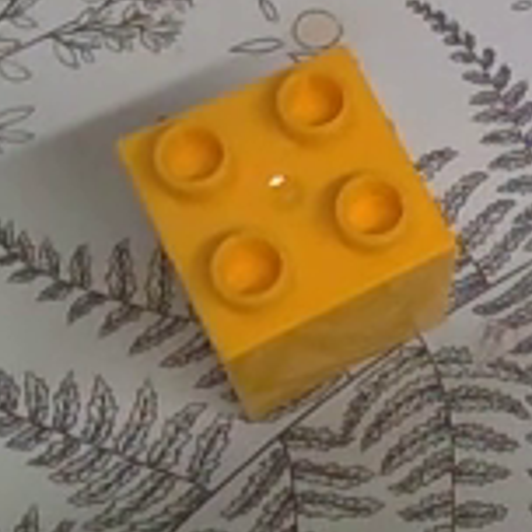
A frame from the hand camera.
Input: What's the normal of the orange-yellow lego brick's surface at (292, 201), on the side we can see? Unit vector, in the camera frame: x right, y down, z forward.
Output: (-0.08, -0.26, -0.96)
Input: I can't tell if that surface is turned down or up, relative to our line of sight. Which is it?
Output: up
